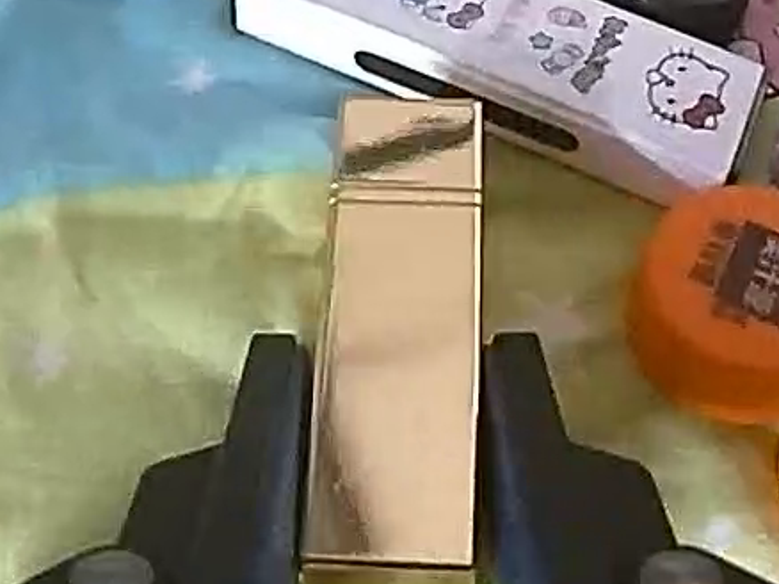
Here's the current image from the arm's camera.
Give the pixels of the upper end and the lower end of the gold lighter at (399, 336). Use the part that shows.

(407, 96) and (391, 576)

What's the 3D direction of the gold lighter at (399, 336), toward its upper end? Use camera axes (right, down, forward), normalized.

(0.04, -0.90, 0.43)

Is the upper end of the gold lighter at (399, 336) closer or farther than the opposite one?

Farther.

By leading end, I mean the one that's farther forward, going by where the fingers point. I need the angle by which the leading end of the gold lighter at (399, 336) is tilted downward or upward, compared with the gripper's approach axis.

Upward by 38°.

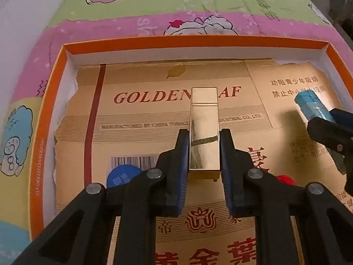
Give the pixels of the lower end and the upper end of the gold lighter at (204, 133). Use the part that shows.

(205, 179) and (204, 87)

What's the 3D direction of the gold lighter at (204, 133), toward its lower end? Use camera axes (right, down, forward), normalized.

(-0.05, 0.96, -0.28)

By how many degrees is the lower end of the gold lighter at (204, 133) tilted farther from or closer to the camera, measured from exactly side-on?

Closer to the camera by 17°.

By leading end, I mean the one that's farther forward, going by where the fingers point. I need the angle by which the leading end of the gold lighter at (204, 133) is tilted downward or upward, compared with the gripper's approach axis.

Upward by 44°.

